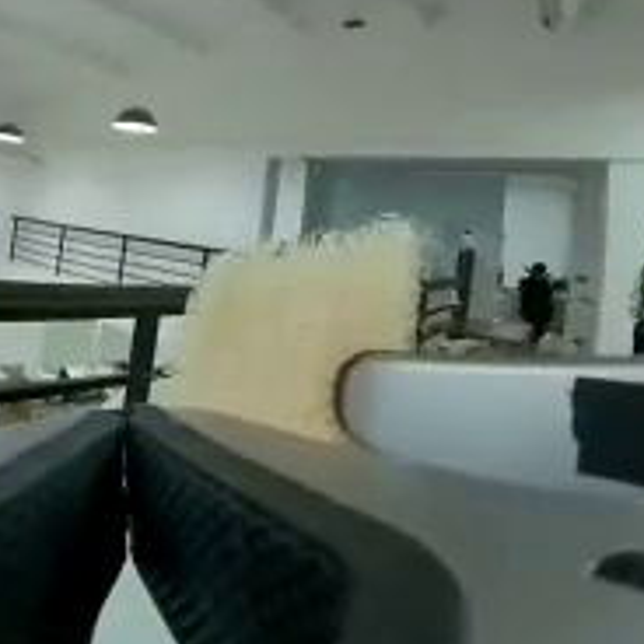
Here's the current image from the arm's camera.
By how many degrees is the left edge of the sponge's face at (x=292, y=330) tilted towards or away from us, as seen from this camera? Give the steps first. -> Normal (right, down, forward): (0.01, -0.04, -1.00)
Result: 3° away.
